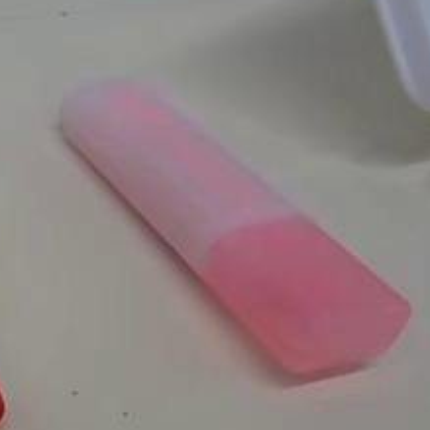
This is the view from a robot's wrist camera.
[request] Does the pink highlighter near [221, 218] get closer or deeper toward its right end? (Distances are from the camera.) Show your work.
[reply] Ends: right [372, 360]; left [77, 85]
Axis, left to right (right, down, forward): [0.56, 0.55, -0.62]
Result: Closer.
